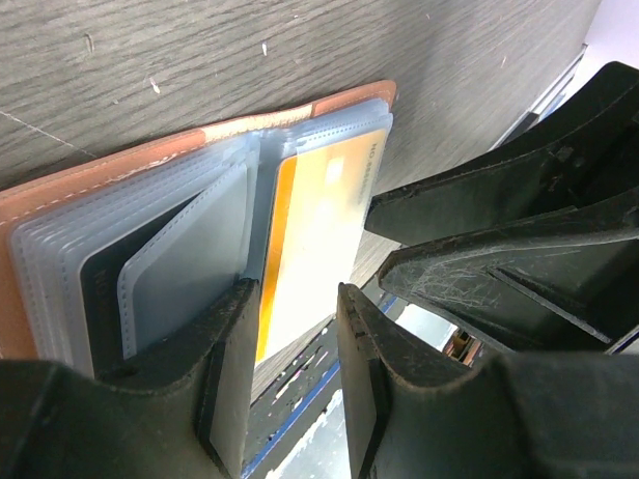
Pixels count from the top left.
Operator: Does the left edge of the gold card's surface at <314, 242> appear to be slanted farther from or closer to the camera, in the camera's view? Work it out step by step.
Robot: Normal (right, down, forward): (0.76, 0.46, -0.46)
Result: closer
